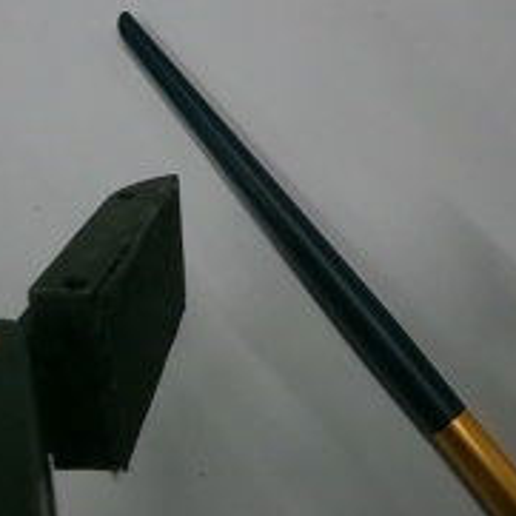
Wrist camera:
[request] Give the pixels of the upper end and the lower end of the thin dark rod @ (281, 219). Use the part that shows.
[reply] (120, 15) and (446, 425)
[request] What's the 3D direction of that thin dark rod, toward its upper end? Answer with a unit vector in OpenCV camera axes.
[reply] (-0.58, -0.76, 0.28)
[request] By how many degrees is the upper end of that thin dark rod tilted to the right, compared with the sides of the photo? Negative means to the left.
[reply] -38
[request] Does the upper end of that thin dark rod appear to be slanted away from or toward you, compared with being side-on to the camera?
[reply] Away
